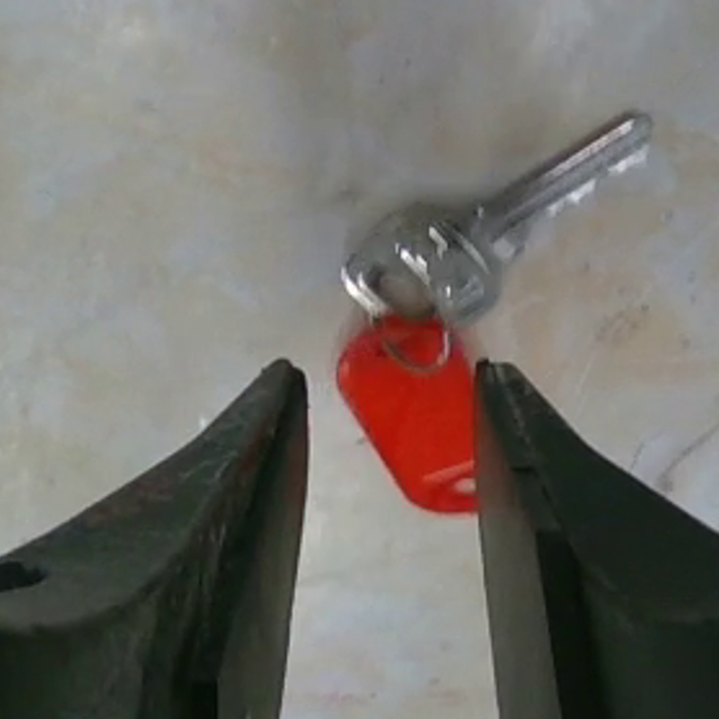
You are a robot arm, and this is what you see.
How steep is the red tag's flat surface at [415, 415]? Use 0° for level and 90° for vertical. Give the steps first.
Normal (right, down, forward): [-0.01, 0.58, -0.82]
Up: [-0.01, 0.63, -0.77]
Result: 4°
